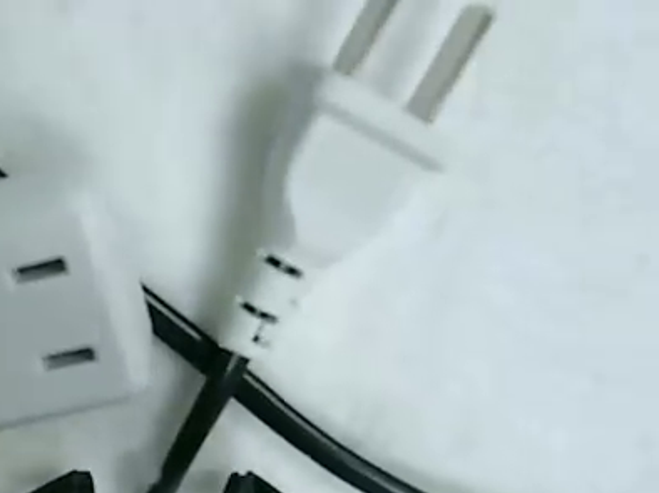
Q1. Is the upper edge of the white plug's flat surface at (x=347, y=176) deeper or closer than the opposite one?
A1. closer

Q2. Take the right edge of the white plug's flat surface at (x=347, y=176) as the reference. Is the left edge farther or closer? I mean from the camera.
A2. closer

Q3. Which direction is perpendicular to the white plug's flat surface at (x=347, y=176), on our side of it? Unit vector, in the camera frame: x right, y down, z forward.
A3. [0.22, 0.22, -0.95]

